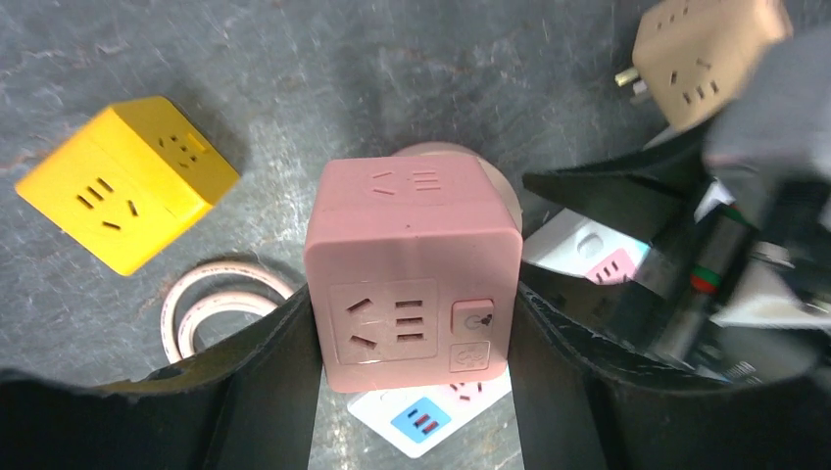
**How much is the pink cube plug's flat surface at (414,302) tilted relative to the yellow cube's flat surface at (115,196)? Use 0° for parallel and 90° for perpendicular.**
7°

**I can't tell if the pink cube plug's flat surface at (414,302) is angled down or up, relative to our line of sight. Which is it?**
down

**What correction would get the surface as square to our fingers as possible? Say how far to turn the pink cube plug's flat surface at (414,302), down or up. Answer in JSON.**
{"turn": "down", "degrees": 23}

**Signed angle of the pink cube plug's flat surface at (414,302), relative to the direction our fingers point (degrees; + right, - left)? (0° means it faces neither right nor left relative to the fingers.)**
5

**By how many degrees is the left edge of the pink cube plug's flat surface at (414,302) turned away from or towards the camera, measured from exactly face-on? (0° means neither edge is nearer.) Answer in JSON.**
{"direction": "towards", "degrees": 5}

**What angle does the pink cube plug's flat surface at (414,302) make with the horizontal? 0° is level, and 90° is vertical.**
6°

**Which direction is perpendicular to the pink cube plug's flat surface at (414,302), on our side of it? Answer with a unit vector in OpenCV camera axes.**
(0.07, 0.46, -0.89)

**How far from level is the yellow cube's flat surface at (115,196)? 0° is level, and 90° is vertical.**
1°

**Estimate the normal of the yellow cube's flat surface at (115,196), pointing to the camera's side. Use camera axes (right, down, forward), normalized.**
(0.14, 0.36, -0.92)

